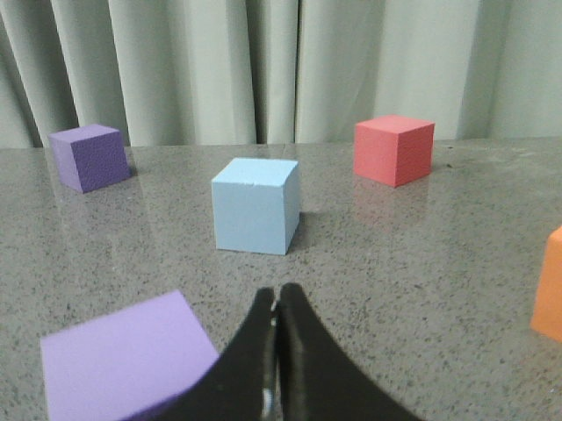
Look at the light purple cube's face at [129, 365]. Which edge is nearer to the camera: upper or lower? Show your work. Normal (right, down, forward): (-0.04, -0.90, -0.43)
Result: The lower edge
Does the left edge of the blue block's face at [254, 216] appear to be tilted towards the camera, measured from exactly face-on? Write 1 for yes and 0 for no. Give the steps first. Normal (right, down, forward): (-0.22, 0.42, -0.88)
Result: 0
